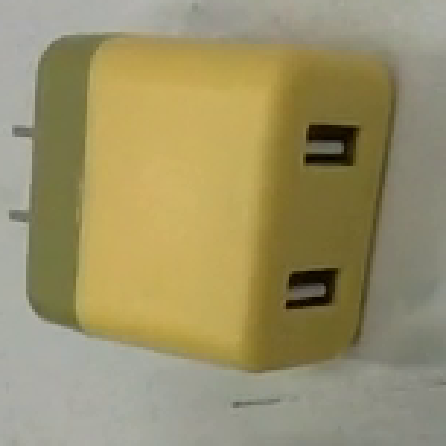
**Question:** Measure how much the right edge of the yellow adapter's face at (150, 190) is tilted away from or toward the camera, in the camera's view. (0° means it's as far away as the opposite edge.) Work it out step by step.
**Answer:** Normal (right, down, forward): (-0.63, 0.03, -0.78)
Result: 42° toward the camera

